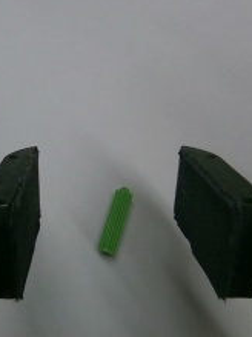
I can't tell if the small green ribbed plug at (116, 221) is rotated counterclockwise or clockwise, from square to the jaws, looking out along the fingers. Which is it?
CW.

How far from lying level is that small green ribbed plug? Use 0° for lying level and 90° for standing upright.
2 degrees.

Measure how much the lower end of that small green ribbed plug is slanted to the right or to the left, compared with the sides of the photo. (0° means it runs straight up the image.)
Left by 17 degrees.

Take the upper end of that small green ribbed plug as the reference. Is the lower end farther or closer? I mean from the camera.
Closer.

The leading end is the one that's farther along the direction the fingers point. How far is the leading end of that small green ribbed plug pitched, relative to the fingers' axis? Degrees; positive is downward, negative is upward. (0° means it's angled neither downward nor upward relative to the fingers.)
-52

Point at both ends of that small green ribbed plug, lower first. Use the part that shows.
(105, 255) and (126, 188)

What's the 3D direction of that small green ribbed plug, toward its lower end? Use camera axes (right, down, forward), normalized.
(-0.29, 0.90, -0.33)

